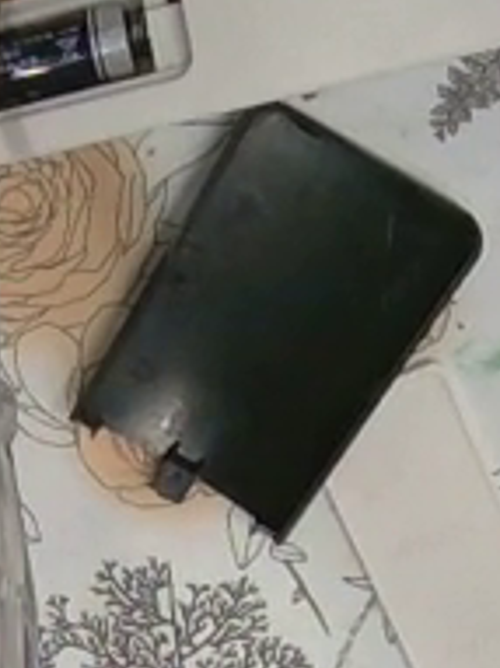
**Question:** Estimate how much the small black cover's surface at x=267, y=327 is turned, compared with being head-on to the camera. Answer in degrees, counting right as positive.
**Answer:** -6

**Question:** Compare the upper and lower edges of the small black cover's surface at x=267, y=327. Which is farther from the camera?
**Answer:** lower

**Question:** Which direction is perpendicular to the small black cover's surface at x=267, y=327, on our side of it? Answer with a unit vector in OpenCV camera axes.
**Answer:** [-0.11, 0.29, -0.95]

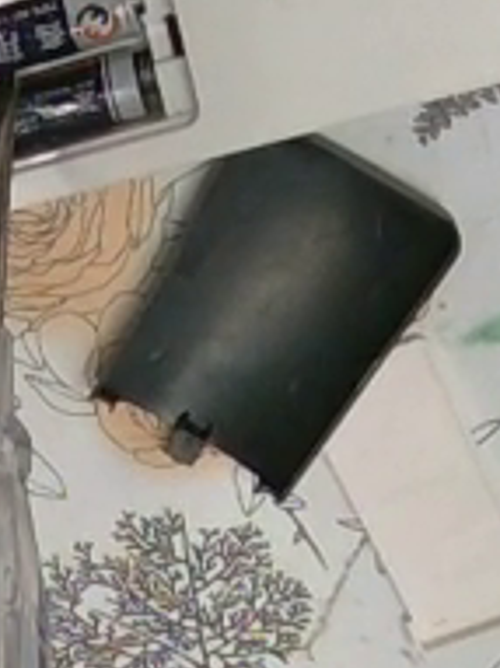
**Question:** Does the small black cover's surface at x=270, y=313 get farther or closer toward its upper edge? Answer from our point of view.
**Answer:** closer

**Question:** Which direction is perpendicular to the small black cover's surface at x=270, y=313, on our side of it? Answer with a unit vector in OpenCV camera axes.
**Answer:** [-0.13, 0.45, -0.89]

